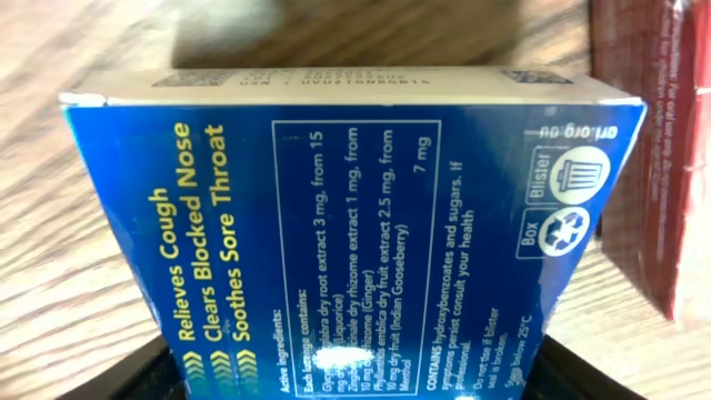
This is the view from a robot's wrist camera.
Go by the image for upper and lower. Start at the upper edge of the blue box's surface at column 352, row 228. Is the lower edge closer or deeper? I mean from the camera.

Deeper.

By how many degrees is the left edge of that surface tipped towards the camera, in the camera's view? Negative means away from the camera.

0

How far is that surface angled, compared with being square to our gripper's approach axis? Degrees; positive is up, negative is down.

0

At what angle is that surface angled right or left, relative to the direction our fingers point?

Right by 1°.

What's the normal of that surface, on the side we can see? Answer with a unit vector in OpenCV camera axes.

[0.01, 0.42, -0.91]

